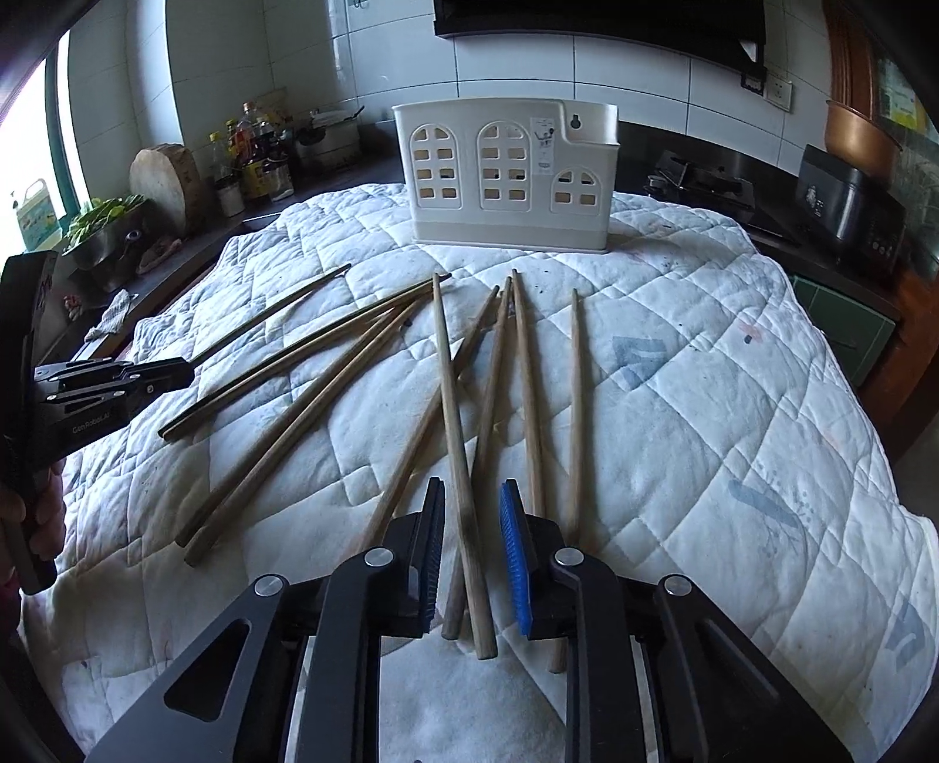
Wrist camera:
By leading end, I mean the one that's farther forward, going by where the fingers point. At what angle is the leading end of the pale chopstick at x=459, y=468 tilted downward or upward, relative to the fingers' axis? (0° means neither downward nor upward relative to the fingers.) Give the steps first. Ends: upper x=434, y=276; lower x=487, y=658
Axis, lower to upper (right, down, forward): x=-0.13, y=-0.71, z=0.70
Fingers: x=-0.01, y=-0.21, z=0.98
Result: 33° upward
